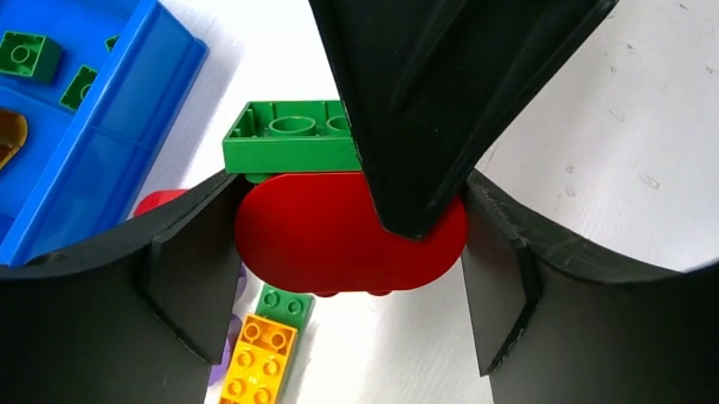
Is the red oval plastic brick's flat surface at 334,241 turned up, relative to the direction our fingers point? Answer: Yes.
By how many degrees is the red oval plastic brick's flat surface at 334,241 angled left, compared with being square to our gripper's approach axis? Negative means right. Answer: -3
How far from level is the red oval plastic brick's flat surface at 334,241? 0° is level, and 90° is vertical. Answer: 36°.
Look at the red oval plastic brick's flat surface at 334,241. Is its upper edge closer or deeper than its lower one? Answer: Closer.
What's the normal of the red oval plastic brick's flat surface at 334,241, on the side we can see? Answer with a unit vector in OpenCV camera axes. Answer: x=0.02, y=0.52, z=-0.85
